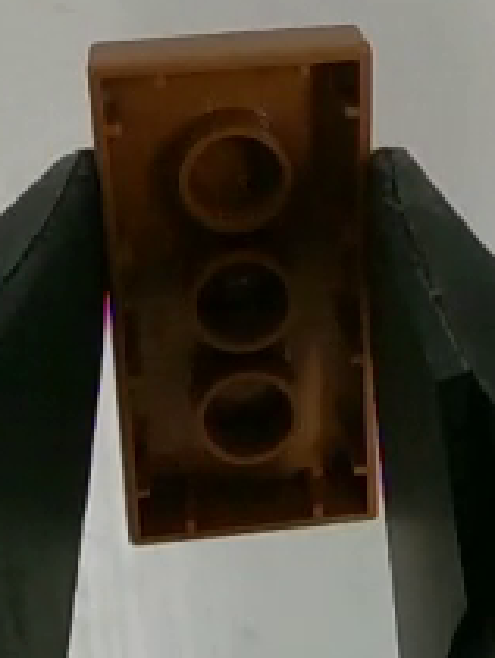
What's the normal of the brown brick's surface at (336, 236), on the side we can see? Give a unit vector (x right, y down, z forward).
x=0.15, y=0.42, z=-0.89
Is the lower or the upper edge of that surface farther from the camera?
Lower.
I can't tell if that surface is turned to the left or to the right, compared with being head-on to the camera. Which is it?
Right.
